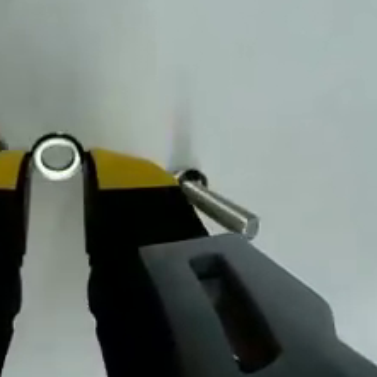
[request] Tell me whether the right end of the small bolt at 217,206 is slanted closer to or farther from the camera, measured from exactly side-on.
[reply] Closer to the camera
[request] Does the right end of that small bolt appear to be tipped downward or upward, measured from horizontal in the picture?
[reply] Downward
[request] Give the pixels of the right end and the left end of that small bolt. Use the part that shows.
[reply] 257,235 and 178,176
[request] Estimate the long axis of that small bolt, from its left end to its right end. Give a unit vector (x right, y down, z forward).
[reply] (0.37, 0.31, -0.87)
